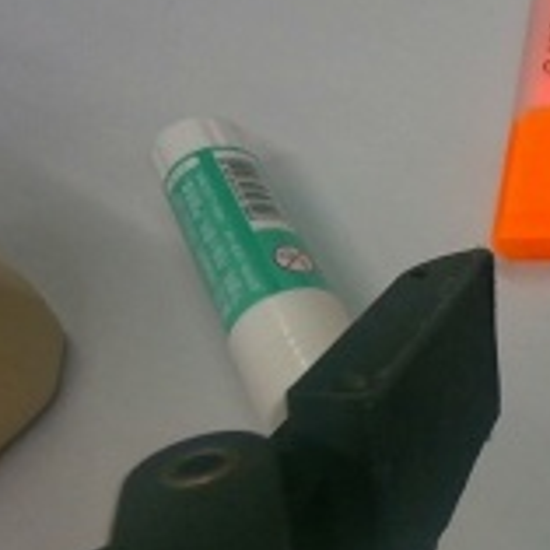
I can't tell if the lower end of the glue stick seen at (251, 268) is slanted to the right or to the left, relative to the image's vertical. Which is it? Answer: right
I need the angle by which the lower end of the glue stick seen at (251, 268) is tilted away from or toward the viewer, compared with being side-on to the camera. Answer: 45° toward
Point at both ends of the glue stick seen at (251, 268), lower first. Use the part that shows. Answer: (317, 406) and (181, 121)
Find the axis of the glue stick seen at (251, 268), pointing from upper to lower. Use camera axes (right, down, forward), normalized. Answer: (0.30, 0.67, -0.67)
